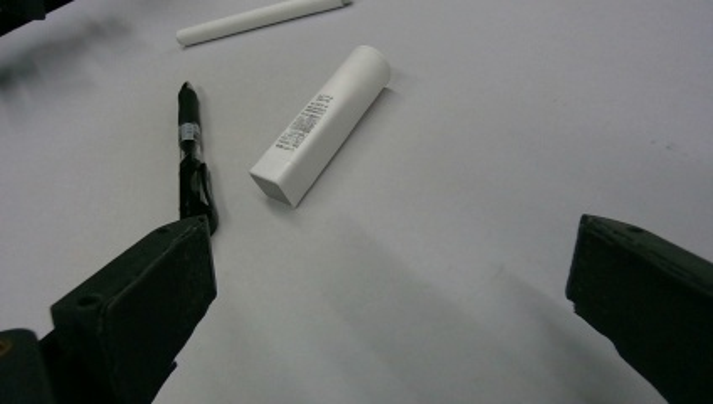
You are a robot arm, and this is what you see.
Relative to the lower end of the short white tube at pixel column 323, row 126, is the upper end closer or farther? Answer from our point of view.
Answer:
Farther
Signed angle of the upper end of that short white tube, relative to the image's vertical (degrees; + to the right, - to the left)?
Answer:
39
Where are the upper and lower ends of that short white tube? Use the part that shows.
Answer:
column 382, row 55 and column 267, row 195
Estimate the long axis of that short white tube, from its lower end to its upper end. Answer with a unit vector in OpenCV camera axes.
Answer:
[0.53, -0.77, 0.36]
